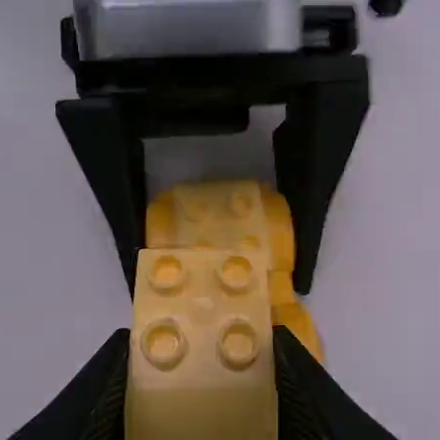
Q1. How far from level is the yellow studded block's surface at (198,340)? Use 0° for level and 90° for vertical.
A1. 1°

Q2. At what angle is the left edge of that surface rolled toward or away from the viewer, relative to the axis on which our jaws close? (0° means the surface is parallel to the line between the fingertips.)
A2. 1° toward the viewer

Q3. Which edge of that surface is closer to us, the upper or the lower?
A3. The lower edge

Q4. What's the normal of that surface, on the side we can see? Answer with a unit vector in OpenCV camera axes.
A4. x=0.04, y=-0.48, z=-0.88

